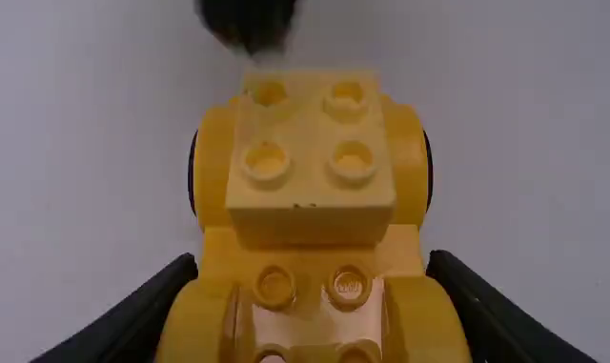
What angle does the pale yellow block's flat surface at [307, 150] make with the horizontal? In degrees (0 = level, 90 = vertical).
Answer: 2°
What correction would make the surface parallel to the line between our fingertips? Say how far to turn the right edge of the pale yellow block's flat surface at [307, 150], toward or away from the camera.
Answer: 0°
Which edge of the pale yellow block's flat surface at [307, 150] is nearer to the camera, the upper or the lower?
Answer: Lower
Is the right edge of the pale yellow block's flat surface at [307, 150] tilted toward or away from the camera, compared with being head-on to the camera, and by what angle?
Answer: 1° toward
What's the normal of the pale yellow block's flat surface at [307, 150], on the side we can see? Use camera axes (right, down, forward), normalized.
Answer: (-0.02, -0.42, -0.91)
